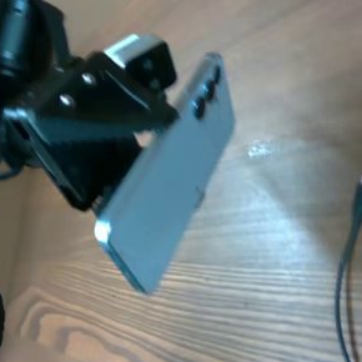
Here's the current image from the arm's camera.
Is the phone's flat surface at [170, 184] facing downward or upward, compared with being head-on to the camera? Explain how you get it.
Normal (right, down, forward): x=0.87, y=0.17, z=-0.46
Result: Down

